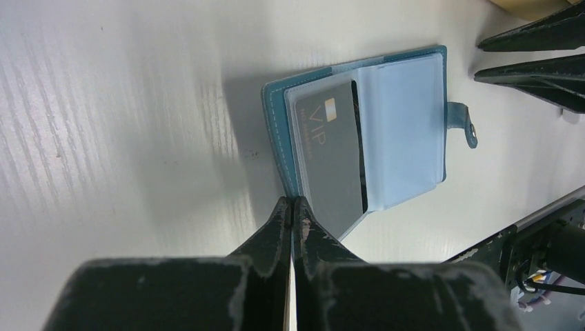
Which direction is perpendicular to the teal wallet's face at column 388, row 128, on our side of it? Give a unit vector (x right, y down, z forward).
(0.47, 0.21, -0.86)
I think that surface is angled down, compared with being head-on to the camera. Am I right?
yes
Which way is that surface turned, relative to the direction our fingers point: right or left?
right
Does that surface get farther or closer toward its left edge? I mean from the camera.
closer
